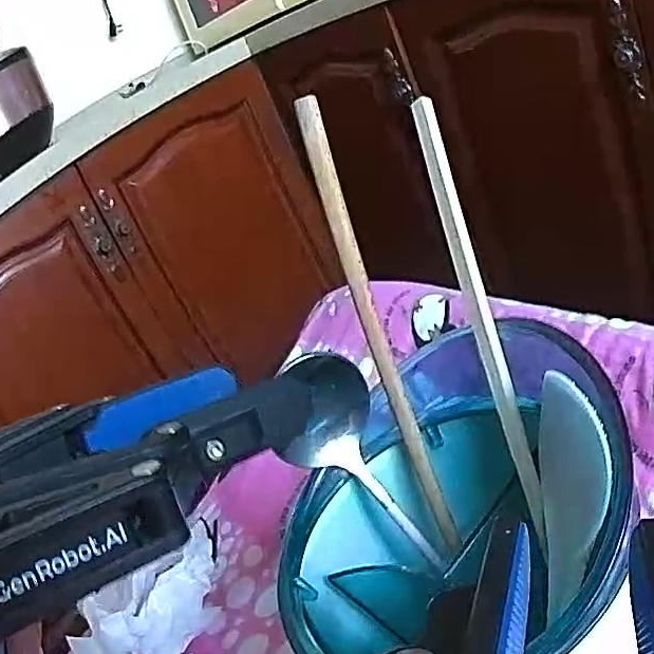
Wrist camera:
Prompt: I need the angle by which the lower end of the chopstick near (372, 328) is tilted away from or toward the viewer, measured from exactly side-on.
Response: Away from the viewer by 6 deg

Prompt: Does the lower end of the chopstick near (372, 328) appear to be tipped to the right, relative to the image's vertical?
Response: Yes

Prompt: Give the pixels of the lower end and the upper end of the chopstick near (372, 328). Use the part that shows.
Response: (457, 556) and (304, 96)

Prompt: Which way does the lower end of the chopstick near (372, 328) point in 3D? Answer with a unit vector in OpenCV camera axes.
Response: (0.33, 0.94, 0.06)

